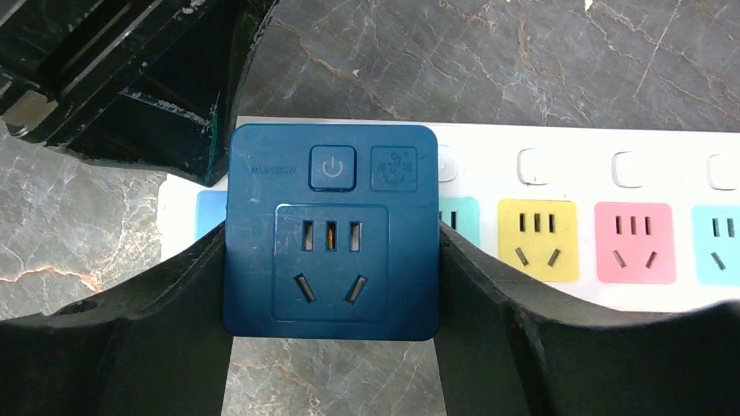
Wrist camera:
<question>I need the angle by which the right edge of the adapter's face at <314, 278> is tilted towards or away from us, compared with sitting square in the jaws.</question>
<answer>1 degree towards us</answer>
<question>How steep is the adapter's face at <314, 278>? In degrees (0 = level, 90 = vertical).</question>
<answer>4 degrees</answer>
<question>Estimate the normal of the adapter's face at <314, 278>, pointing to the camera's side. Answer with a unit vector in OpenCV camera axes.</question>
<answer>(0.05, -0.11, -0.99)</answer>
